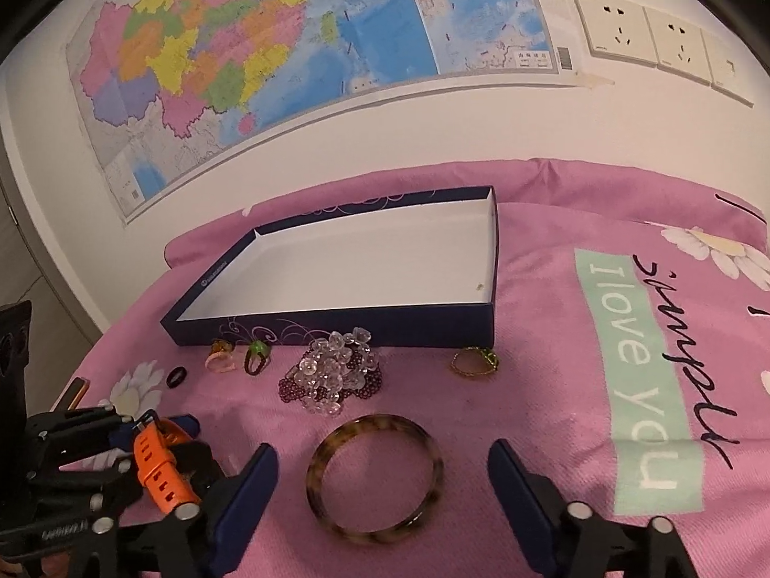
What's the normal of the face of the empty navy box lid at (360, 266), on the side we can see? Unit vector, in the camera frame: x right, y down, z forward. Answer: (-0.26, -0.80, -0.55)
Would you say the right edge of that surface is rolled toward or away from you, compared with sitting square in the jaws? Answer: toward
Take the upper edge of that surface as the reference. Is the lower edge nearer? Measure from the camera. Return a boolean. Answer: true
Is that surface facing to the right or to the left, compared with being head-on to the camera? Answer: left
